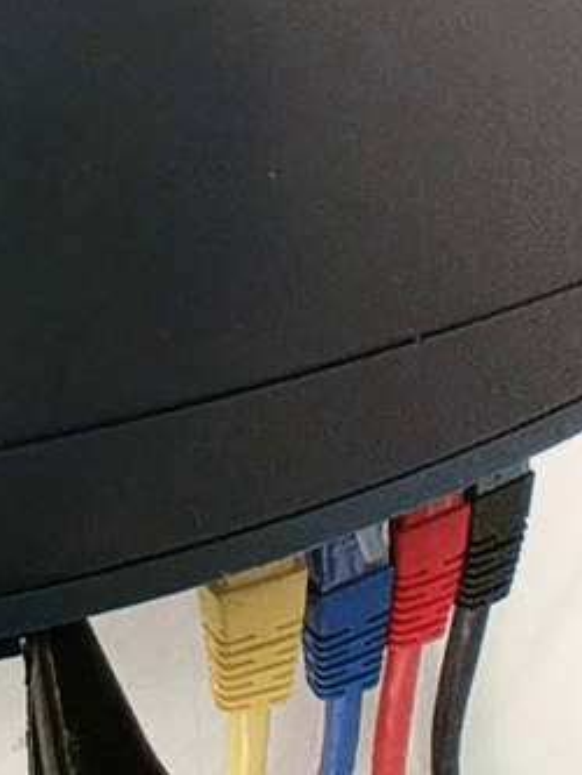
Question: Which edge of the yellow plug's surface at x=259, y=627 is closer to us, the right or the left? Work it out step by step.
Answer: Normal (right, down, forward): [0.46, 0.22, -0.86]
Result: left

